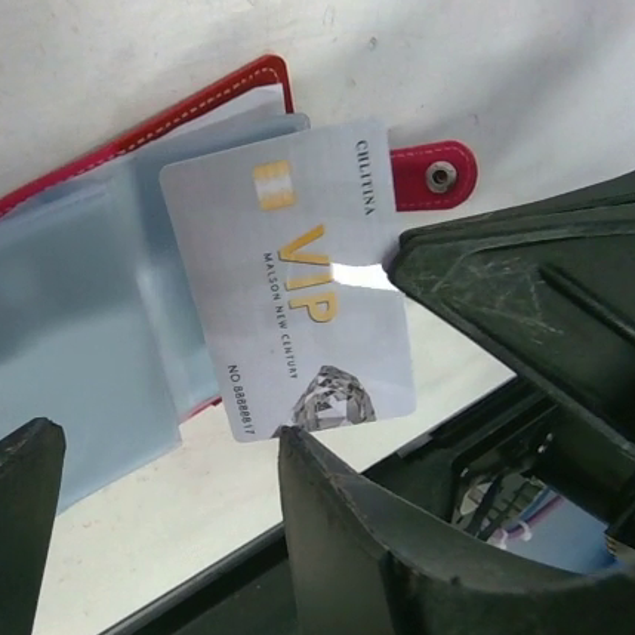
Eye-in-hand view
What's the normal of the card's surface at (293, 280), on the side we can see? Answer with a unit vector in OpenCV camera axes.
x=0.06, y=0.42, z=-0.91

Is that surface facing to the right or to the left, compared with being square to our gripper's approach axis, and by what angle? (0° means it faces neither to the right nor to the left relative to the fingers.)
Left by 6°.

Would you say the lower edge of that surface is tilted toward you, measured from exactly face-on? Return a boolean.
False

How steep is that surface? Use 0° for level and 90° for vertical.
39°.

